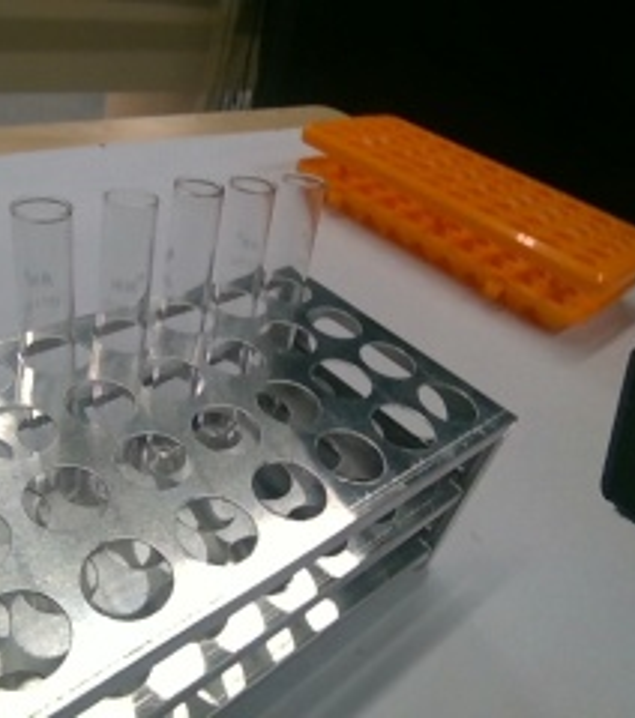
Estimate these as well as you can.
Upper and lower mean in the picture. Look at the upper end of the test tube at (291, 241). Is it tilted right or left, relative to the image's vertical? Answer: Right
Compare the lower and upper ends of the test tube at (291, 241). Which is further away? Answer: Lower
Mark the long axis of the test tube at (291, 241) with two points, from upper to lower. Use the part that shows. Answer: (303, 175) and (279, 305)
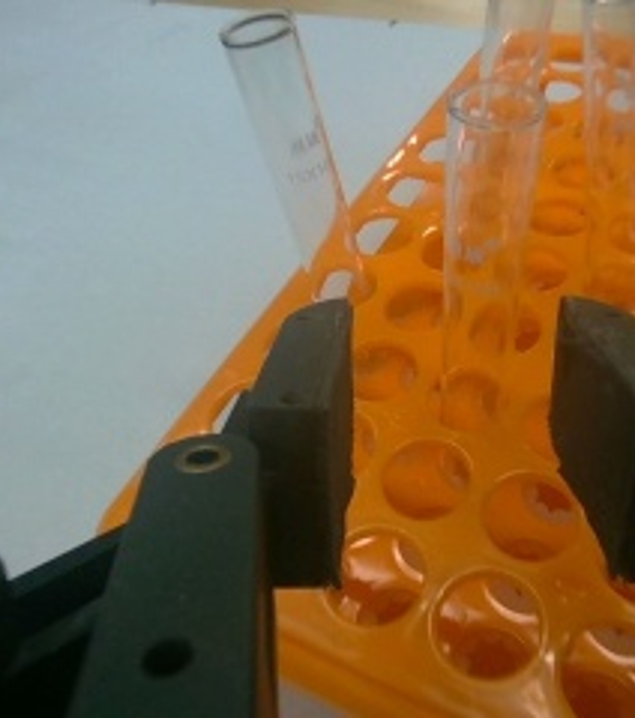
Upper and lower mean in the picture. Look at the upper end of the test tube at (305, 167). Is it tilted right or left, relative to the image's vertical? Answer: Left
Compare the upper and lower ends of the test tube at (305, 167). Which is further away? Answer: Lower
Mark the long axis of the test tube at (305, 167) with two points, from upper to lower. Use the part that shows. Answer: (259, 13) and (345, 302)
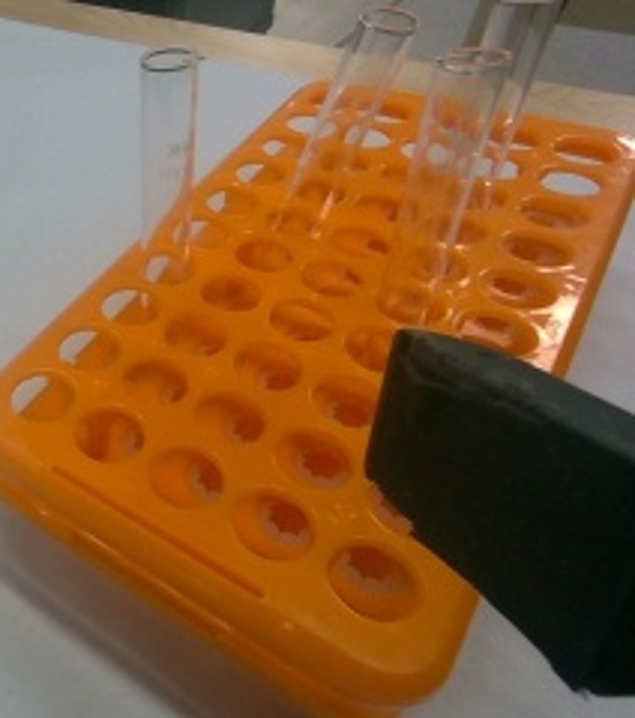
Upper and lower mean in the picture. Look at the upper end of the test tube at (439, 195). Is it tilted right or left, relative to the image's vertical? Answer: Right
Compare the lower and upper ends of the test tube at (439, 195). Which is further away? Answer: Lower
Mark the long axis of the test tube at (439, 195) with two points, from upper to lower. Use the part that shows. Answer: (473, 48) and (409, 325)
